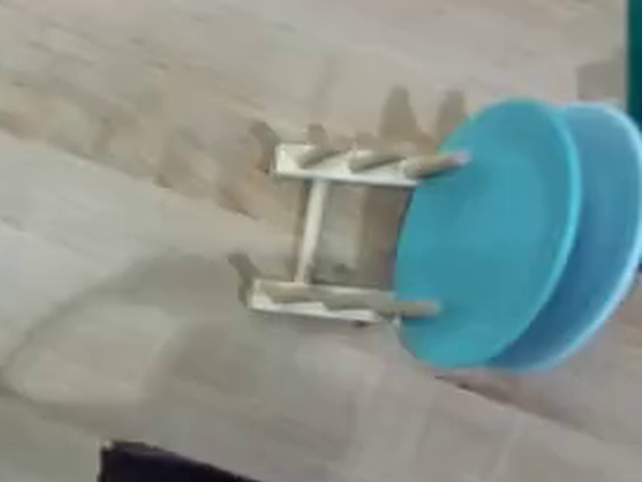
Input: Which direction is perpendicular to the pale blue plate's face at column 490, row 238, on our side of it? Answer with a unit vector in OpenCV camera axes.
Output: x=-0.90, y=-0.15, z=-0.40
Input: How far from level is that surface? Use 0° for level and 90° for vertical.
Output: 81 degrees
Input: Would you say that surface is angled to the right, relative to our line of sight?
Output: No
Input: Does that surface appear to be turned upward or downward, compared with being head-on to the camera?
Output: Upward
